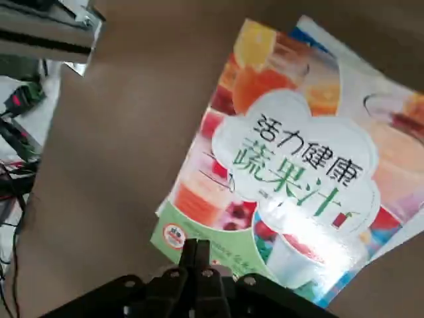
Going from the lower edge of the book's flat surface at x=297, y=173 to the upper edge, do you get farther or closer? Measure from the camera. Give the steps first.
Normal (right, down, forward): (-0.42, 0.20, -0.89)
Result: Closer

